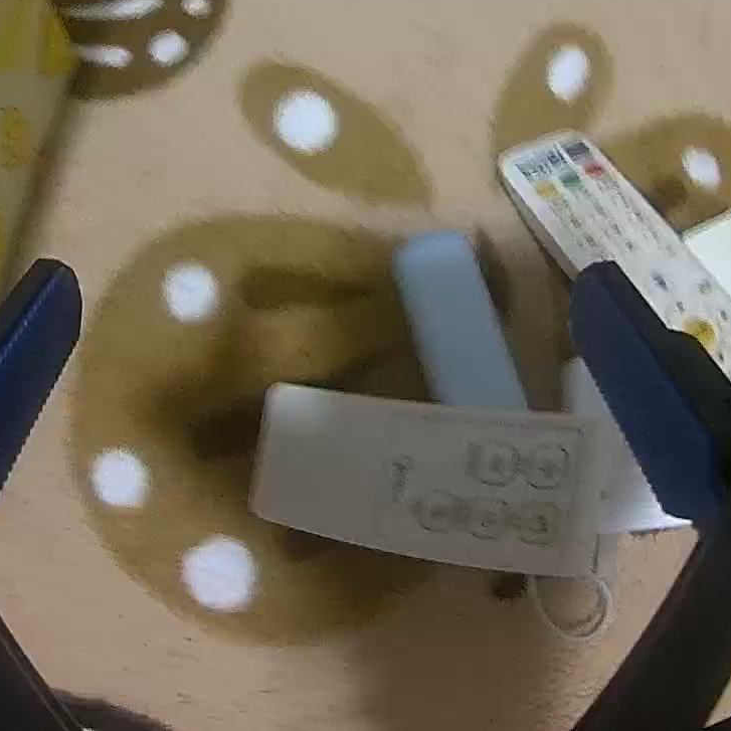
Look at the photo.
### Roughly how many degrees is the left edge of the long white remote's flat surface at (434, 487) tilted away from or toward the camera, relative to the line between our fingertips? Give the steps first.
Normal (right, down, forward): [-0.38, -0.10, -0.92]
Line between the fingertips: [1.00, -0.01, 0.07]
Result: 26° away.

